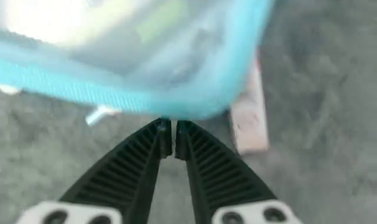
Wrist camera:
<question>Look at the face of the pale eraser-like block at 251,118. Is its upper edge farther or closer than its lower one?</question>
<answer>closer</answer>
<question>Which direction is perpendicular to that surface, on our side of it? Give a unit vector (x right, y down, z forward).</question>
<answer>(0.01, 0.36, -0.93)</answer>
